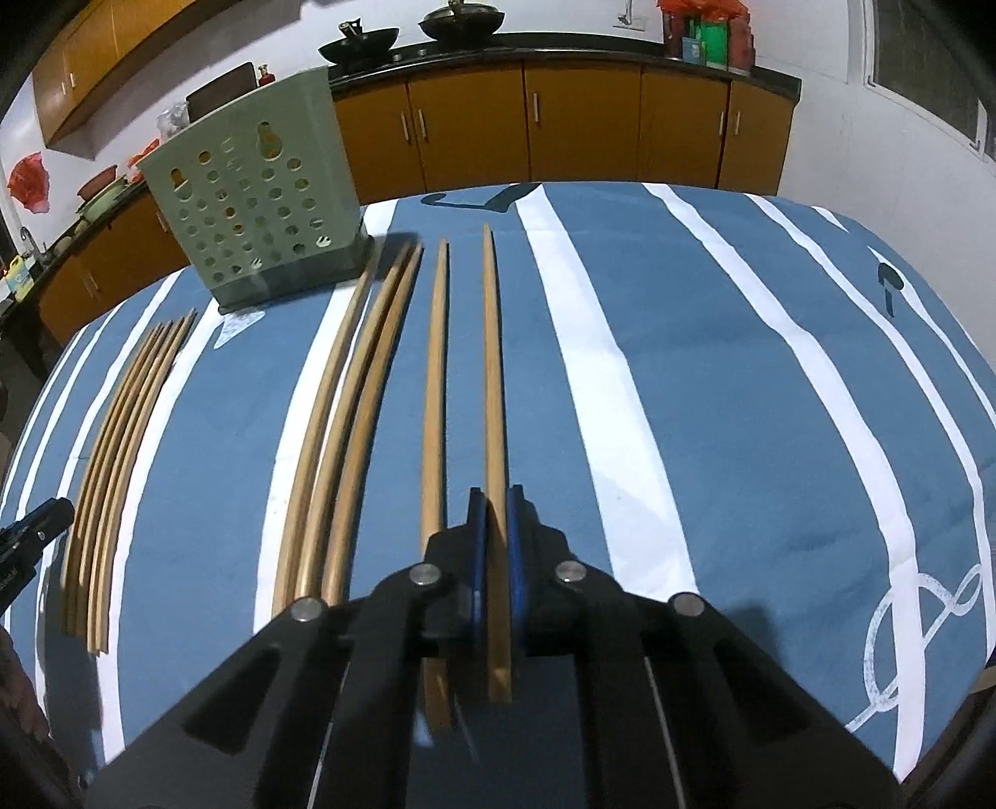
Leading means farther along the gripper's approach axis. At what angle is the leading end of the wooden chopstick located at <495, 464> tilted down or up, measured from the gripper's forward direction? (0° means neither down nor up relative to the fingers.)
38° up.
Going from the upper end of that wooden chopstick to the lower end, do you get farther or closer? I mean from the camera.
Closer.
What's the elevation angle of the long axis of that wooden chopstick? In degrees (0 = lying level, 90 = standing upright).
0°.
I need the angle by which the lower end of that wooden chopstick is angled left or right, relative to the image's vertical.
1° right.
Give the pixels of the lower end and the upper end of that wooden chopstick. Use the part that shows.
<501, 702> and <490, 224>
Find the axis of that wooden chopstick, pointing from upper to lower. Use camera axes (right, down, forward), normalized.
x=0.02, y=0.79, z=-0.61
